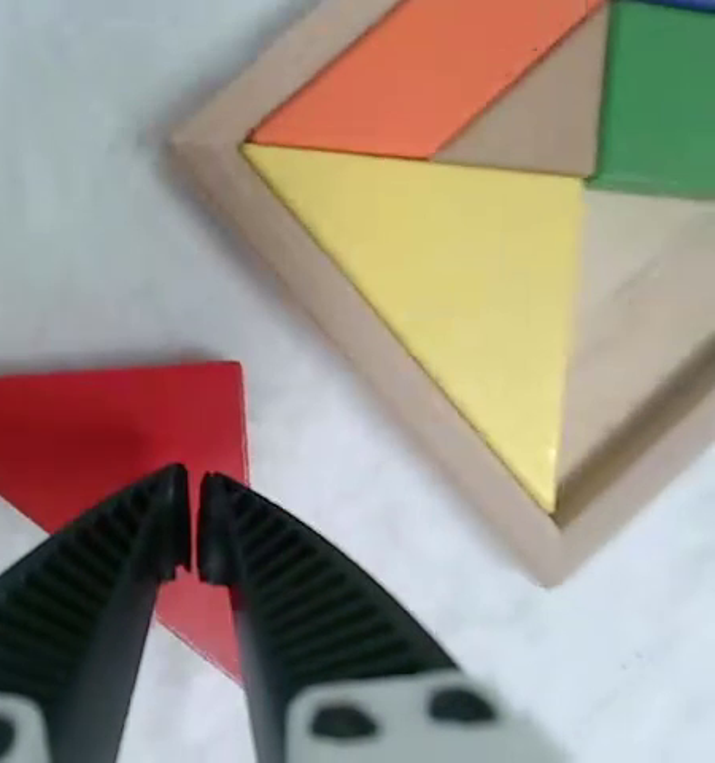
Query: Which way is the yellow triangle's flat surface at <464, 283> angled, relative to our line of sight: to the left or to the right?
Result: right
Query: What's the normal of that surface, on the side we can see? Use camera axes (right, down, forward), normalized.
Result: (0.32, 0.11, -0.94)
